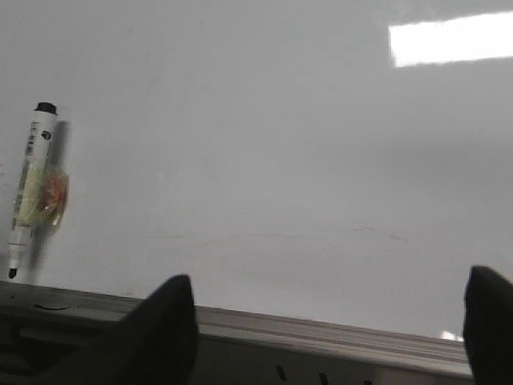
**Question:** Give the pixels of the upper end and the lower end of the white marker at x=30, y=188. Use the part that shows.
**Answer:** x=47, y=102 and x=13, y=278

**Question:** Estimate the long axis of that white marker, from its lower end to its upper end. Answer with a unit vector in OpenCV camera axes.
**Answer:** (0.12, -0.99, 0.11)

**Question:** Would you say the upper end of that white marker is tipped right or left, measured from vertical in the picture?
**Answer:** right

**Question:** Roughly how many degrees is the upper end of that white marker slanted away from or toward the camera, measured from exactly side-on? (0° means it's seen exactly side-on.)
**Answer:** away from the camera by 4°

